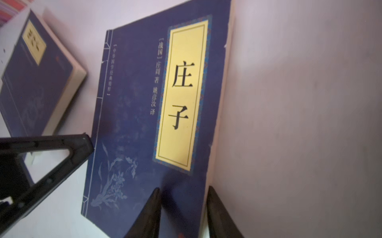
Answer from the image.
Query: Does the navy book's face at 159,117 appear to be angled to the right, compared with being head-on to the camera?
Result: No
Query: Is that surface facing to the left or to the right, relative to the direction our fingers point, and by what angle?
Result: To the left by 32°
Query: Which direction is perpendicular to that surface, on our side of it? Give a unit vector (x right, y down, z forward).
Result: (-0.44, -0.07, -0.90)
